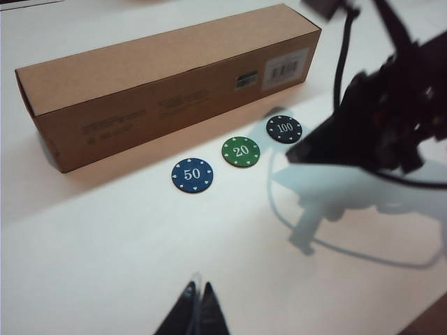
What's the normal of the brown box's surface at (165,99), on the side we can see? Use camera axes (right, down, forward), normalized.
(0.54, 0.67, -0.51)
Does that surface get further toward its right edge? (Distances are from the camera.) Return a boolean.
True
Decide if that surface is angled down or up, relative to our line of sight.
Down.
